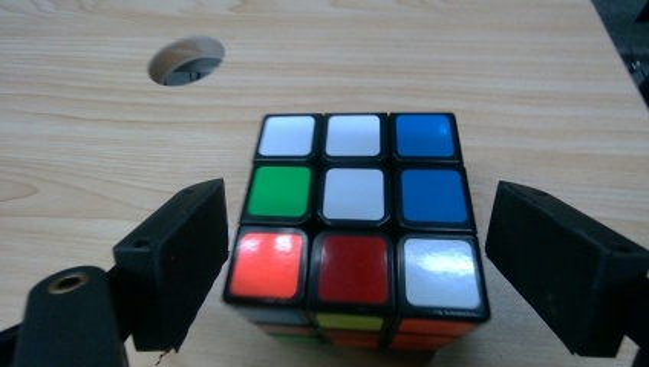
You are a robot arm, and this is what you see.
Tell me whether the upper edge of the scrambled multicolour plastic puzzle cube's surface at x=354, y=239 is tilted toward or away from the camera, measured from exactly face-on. Away
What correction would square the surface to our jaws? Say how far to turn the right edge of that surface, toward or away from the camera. Turn it 6 deg away from the camera
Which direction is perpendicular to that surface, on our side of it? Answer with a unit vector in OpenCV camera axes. (-0.10, -0.58, -0.81)
